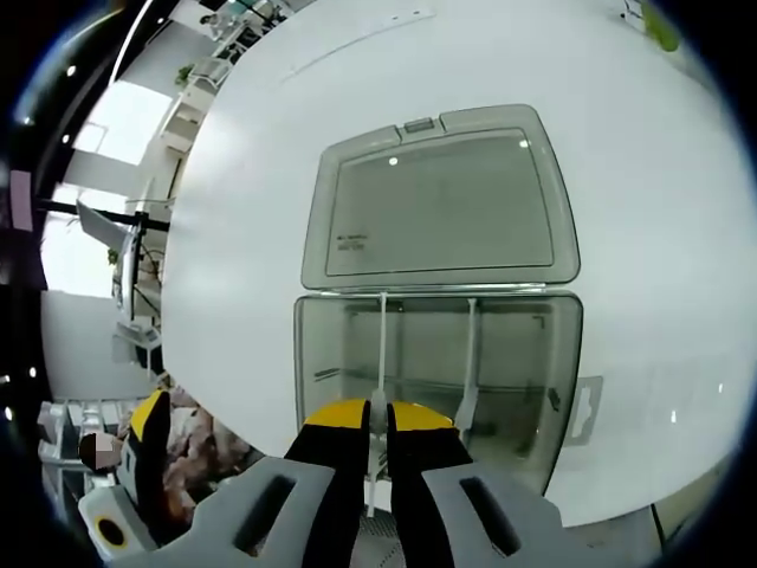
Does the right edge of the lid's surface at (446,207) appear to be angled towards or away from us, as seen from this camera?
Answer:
towards
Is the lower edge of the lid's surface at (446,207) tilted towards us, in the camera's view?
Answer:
yes
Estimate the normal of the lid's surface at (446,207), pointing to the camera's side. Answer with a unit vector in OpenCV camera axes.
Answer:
(-0.46, -0.14, -0.87)
